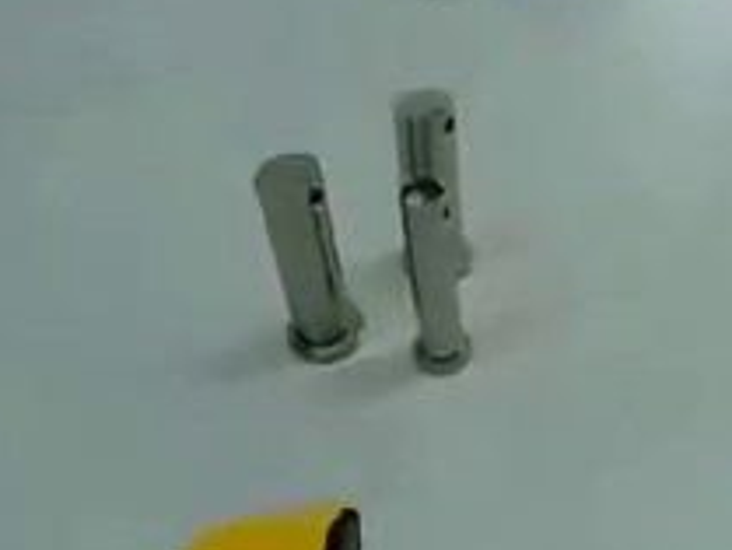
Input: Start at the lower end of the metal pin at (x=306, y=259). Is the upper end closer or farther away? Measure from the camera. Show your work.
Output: Ends: upper (x=284, y=155); lower (x=333, y=361)
Axis, lower to upper (right, down, forward): x=-0.13, y=-0.73, z=-0.67
Result: Closer.
